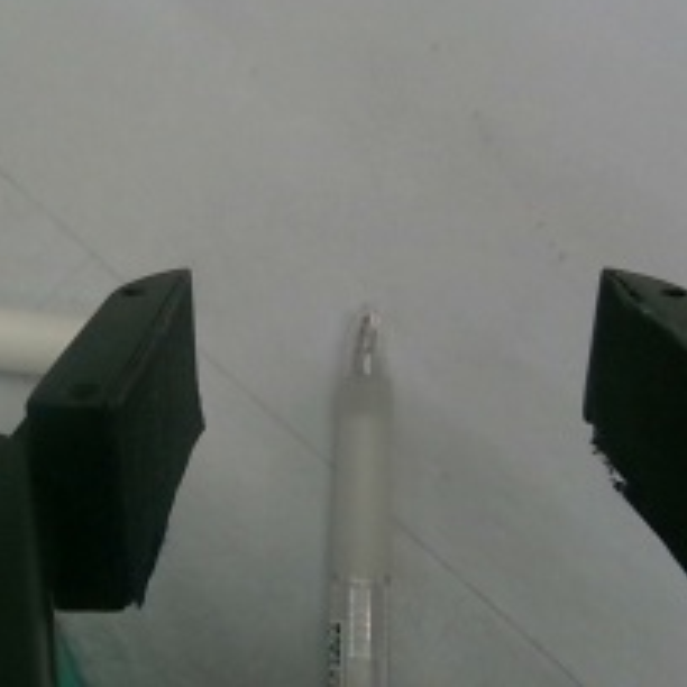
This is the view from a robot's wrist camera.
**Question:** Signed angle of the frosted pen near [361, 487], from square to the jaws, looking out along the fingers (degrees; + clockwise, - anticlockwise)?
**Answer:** 4

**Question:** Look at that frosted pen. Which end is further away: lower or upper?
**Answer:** The upper end

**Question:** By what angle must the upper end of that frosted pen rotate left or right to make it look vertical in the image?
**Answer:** Turn it left by 2 deg

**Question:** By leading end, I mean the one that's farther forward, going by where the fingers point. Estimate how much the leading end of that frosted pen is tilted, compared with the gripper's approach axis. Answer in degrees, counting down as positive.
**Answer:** -48

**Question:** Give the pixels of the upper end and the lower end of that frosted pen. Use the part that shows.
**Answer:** [367, 311] and [355, 686]

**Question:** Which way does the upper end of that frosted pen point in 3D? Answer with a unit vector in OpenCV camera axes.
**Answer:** [0.04, -0.94, 0.35]

